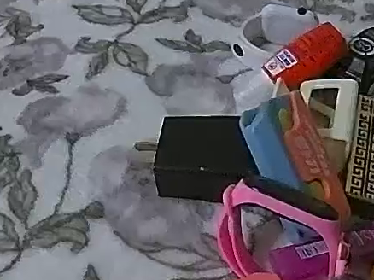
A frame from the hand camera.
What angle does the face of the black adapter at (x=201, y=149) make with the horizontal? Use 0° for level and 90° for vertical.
13°

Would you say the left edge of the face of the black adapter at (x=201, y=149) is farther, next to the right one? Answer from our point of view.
Yes

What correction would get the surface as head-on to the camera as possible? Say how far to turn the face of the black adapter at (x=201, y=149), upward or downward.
Turn it 50° down

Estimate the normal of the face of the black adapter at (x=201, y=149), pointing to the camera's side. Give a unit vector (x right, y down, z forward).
(-0.21, -0.76, -0.62)

